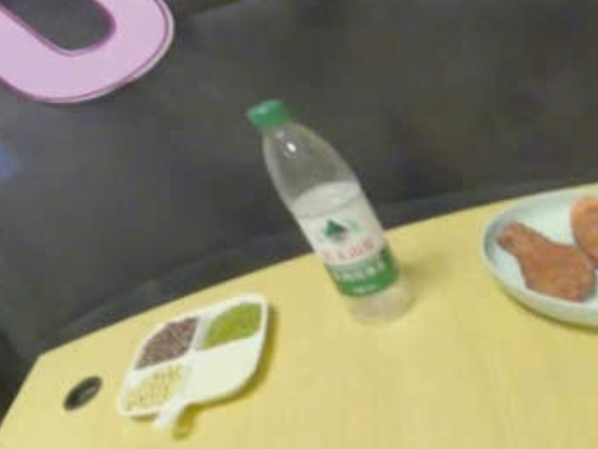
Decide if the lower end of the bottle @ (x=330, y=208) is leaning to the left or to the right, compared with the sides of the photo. To the right.
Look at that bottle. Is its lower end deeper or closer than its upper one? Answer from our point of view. Deeper.
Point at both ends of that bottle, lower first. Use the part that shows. (x=386, y=320) and (x=263, y=102)
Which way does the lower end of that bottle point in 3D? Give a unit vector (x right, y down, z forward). [0.41, 0.89, 0.21]
